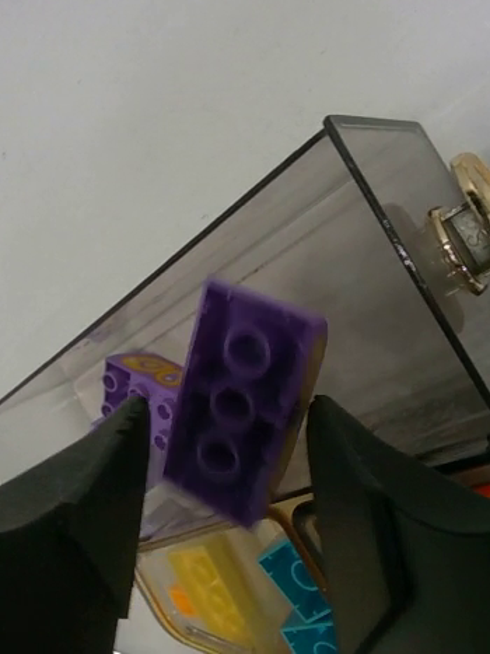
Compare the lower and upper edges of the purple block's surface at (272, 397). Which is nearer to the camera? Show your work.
Normal (right, down, forward): [-0.34, 0.16, -0.93]
Result: The upper edge
